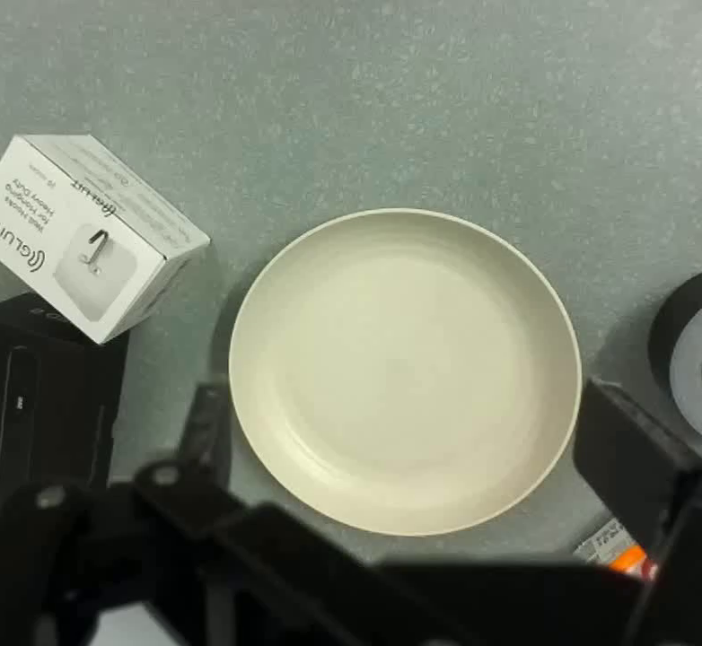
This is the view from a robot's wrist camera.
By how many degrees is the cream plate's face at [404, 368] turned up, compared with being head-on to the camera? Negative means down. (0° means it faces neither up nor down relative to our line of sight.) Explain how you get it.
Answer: Normal (right, down, forward): (-0.12, 0.25, -0.96)
Result: -18
